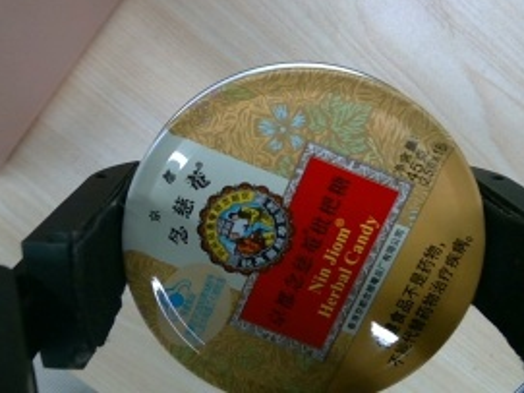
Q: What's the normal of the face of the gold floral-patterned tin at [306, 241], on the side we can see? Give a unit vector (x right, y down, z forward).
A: (0.00, 0.25, -0.97)
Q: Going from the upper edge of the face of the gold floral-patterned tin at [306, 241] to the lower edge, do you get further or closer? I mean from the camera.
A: Further.
